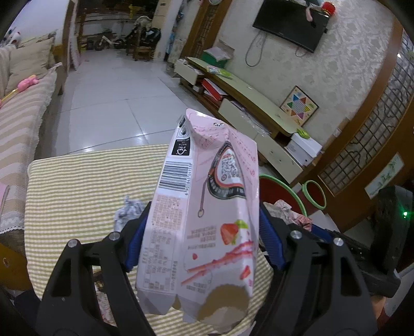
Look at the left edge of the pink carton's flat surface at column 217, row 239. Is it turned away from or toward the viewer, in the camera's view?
away from the viewer
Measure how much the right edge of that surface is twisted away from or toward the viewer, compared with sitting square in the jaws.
27° toward the viewer
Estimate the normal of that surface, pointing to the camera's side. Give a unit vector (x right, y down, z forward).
[-0.44, -0.49, -0.75]
